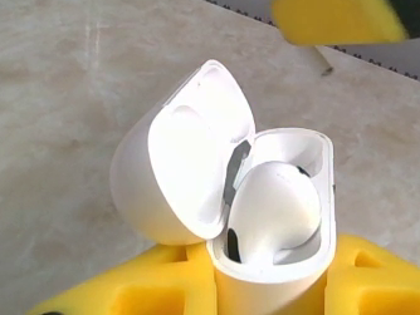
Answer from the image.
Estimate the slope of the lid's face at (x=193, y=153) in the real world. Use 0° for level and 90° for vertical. 47 degrees
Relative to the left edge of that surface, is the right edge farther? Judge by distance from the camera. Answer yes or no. yes
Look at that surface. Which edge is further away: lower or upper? the upper edge
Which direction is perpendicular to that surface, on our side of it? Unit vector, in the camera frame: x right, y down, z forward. [0.82, -0.40, -0.41]
